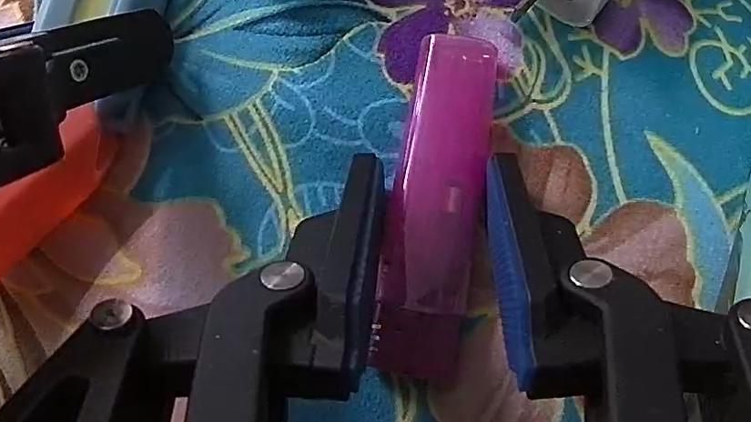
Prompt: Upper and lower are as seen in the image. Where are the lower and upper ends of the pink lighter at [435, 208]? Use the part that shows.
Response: [406, 378] and [462, 36]

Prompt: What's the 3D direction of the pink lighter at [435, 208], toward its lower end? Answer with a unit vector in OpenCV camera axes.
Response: [-0.19, 0.97, -0.18]

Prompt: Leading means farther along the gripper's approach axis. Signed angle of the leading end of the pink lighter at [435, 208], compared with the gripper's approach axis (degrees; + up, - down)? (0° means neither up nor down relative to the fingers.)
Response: 45

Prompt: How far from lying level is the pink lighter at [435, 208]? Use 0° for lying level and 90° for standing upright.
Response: 1 degree.

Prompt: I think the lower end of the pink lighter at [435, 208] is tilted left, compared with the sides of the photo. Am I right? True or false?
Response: True.

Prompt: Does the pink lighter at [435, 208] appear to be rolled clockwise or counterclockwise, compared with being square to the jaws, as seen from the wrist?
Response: Clockwise.

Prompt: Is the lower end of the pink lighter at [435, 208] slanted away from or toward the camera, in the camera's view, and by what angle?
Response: 13 degrees toward.

